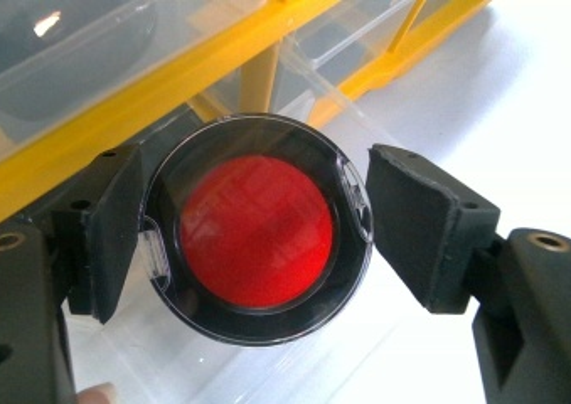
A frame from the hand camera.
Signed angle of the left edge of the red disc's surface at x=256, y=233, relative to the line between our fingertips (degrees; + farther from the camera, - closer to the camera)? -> -1
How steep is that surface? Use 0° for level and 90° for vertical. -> 13°
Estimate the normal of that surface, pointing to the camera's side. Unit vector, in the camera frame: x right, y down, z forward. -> [0.17, -0.18, -0.97]
